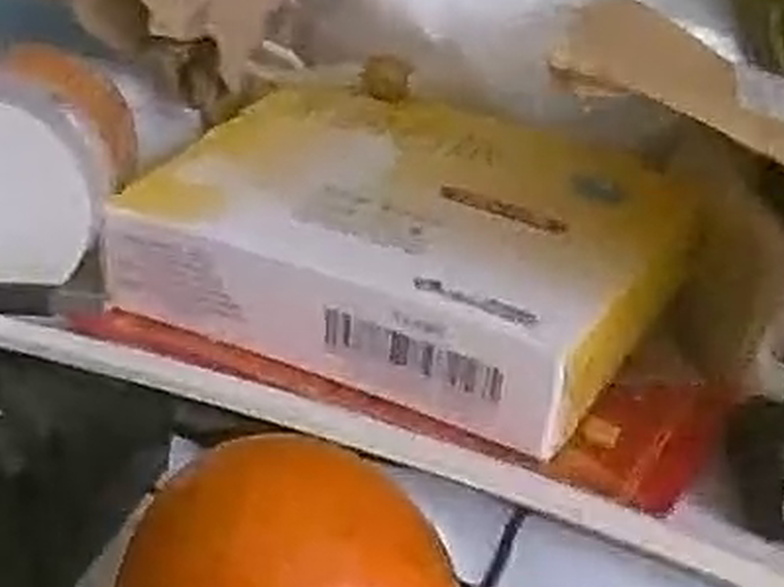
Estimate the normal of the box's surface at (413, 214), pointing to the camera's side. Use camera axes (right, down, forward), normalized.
x=0.08, y=-0.84, z=-0.54
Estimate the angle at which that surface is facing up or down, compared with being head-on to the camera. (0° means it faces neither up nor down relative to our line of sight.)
Up by 61 degrees.
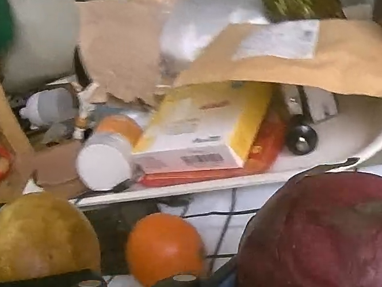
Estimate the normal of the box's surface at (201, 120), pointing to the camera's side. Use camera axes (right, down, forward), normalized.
x=-0.50, y=-0.67, z=-0.55
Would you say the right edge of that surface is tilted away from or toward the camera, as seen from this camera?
Toward.
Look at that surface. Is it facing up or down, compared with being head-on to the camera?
Up.
